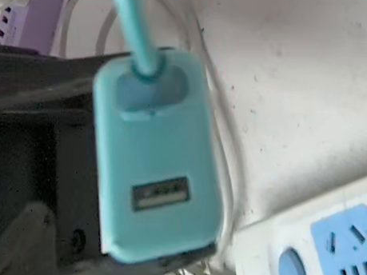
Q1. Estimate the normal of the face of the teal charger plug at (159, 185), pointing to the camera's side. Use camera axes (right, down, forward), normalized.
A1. (0.08, 0.07, -0.99)

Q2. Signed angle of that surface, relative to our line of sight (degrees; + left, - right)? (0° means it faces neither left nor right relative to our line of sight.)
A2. -2

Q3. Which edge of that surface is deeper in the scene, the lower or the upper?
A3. lower

